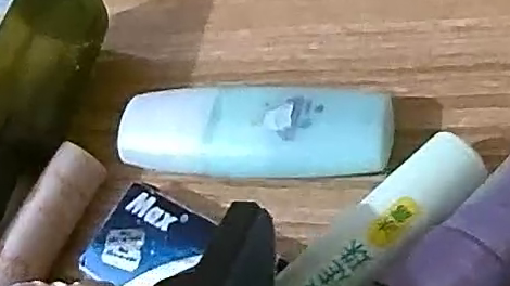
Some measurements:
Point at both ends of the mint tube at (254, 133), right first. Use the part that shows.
(394, 130) and (115, 135)
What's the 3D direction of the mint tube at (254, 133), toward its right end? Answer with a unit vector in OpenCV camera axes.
[0.91, -0.02, -0.41]
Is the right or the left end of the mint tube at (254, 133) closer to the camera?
right
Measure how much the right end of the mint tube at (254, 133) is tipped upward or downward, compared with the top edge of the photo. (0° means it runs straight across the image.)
up by 1°
